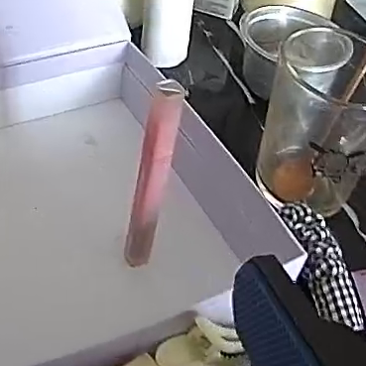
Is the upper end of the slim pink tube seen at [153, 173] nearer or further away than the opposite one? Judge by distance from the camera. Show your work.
Ends: upper [170, 80]; lower [134, 266]
Axis, lower to upper (right, down, forward): x=0.16, y=-0.69, z=-0.70
Result: Nearer

